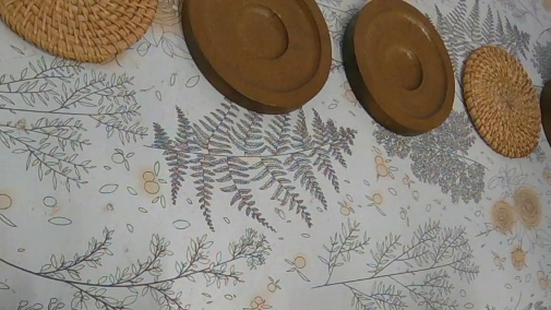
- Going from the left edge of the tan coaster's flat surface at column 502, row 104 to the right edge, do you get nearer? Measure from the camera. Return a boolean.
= false
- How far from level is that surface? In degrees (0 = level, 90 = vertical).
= 1°
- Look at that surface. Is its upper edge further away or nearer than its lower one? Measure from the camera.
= further away
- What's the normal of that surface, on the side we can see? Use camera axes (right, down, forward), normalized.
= (0.54, -0.37, -0.76)
